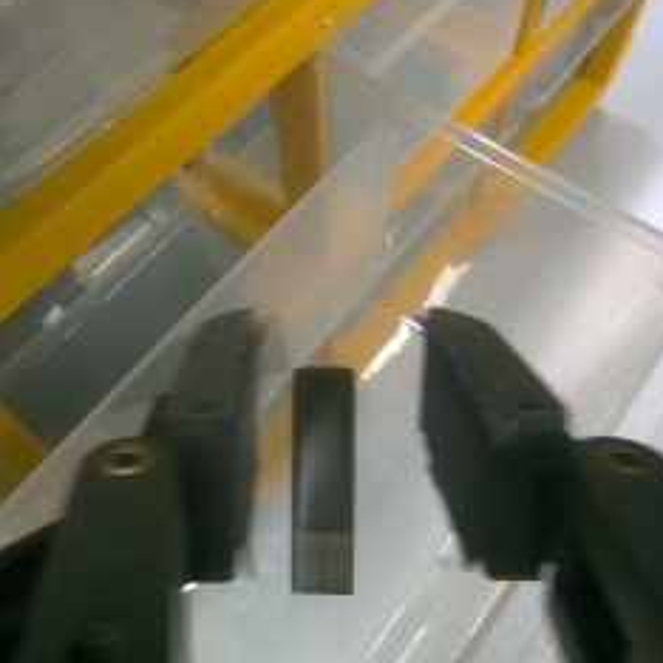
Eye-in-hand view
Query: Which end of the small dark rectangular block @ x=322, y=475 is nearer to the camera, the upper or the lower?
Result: The lower end.
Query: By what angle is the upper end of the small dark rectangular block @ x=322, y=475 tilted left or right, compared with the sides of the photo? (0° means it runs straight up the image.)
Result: Left by 1°.
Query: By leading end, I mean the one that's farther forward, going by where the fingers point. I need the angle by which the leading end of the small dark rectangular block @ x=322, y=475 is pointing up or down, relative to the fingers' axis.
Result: Up by 49°.
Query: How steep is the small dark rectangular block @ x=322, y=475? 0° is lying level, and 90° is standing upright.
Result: 4°.
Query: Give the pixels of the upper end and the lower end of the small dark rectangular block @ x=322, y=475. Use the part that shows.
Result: x=321, y=366 and x=323, y=593
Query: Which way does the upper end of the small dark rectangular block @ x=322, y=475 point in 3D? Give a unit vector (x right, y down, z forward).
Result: x=-0.02, y=-0.92, z=0.39
